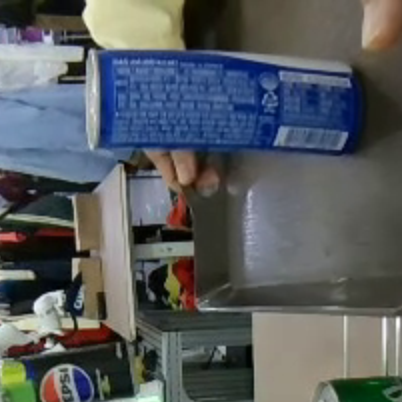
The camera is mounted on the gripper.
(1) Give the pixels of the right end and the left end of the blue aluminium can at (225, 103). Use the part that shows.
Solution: (364, 111) and (87, 104)
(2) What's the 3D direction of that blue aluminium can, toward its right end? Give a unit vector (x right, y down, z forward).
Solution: (0.98, -0.01, 0.19)
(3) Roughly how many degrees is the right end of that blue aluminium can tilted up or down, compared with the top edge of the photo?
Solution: 1 deg down
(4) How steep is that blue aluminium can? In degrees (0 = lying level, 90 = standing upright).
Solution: 84 deg
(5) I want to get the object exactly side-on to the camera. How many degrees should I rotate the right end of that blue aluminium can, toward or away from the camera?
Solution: Turn it 13 deg toward the camera
